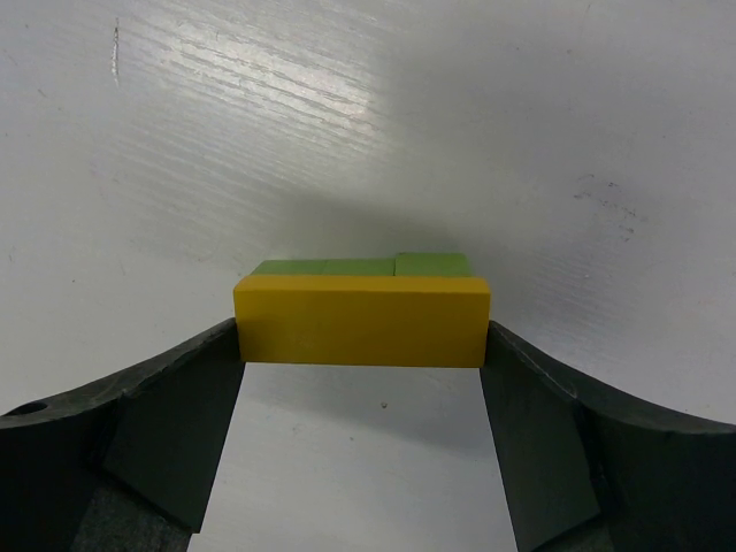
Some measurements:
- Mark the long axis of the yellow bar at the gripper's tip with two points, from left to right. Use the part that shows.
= x=232, y=320 and x=489, y=323
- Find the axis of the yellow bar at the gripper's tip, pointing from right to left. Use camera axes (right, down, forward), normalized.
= (-1.00, -0.01, 0.07)
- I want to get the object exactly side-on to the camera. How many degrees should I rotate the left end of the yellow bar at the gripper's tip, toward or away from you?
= turn it 5° toward me
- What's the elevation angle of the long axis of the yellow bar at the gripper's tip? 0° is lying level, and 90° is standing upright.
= 1°
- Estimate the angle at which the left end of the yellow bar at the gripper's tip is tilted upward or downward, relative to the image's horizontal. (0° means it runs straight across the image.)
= 1° upward
